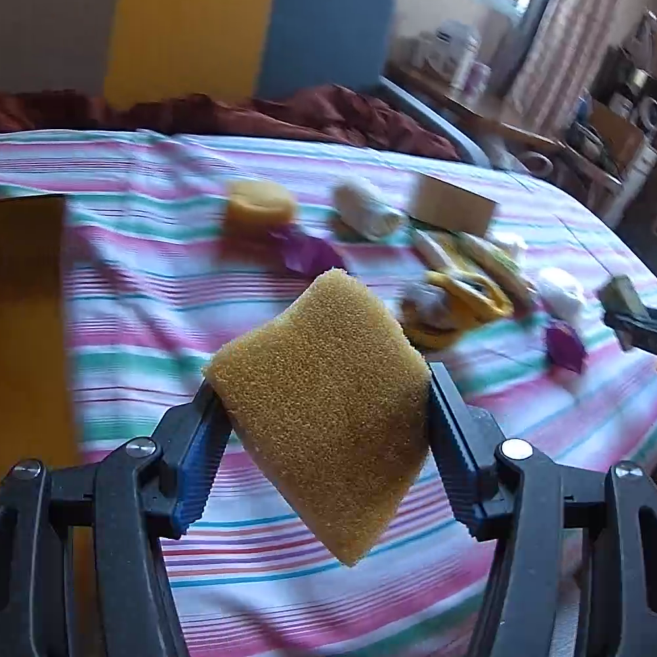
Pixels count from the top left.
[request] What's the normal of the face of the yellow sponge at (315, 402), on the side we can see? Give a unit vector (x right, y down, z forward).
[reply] [0.12, -0.29, -0.95]
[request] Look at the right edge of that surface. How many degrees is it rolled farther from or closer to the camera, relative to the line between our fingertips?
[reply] 6 degrees farther.
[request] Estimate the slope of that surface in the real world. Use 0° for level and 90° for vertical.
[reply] 28 degrees.
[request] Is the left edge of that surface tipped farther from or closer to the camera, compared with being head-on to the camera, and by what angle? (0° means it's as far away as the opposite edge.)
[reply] 5 degrees closer.
